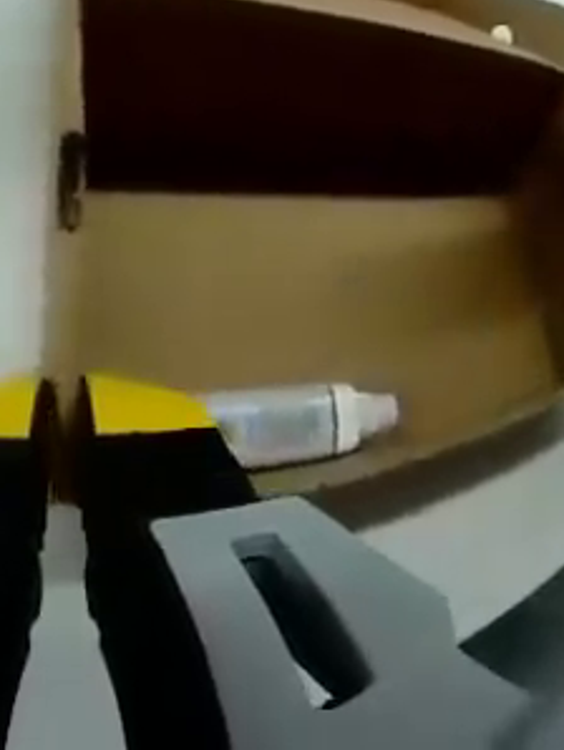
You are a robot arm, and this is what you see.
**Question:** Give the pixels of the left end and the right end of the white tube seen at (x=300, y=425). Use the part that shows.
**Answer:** (x=200, y=427) and (x=399, y=415)

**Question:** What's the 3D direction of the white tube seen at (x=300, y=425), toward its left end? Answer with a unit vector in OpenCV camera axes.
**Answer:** x=-0.87, y=-0.03, z=-0.49

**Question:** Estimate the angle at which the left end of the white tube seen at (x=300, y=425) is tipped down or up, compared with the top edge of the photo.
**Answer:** Down by 4°.

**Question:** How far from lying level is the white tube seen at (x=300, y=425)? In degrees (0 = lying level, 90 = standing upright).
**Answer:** 3°.

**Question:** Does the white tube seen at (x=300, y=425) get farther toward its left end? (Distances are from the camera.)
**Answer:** No.

